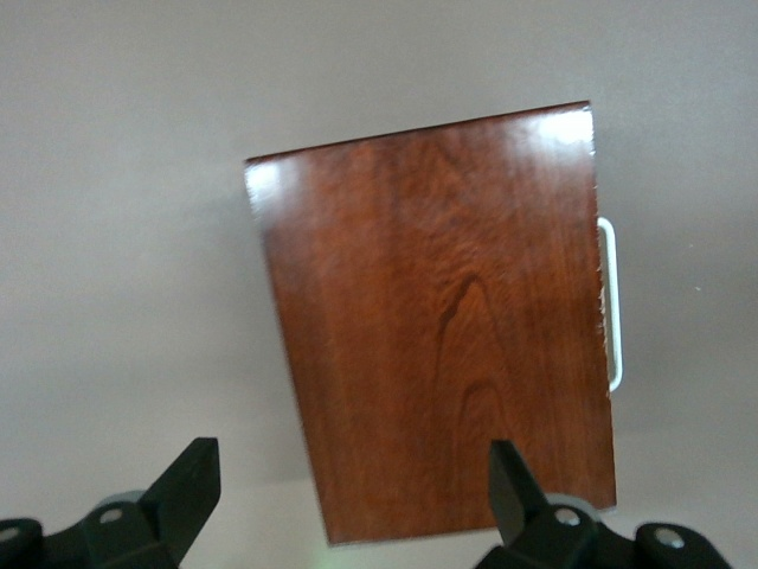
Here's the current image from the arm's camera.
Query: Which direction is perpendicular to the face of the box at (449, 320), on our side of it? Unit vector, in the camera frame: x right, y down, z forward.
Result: [-0.04, 0.19, -0.98]
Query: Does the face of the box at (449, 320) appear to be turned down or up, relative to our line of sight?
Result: Down
